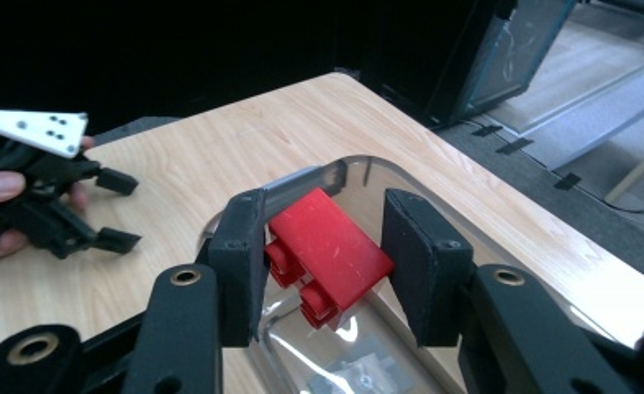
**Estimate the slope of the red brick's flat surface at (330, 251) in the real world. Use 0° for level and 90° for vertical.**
6 degrees

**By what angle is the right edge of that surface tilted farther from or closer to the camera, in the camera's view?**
Farther from the camera by 9 degrees

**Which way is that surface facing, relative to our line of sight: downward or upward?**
Upward

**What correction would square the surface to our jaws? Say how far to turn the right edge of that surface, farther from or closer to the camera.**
Turn it closer to the camera by 3 degrees

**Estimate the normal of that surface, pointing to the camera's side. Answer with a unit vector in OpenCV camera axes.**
[0.11, -0.60, -0.79]

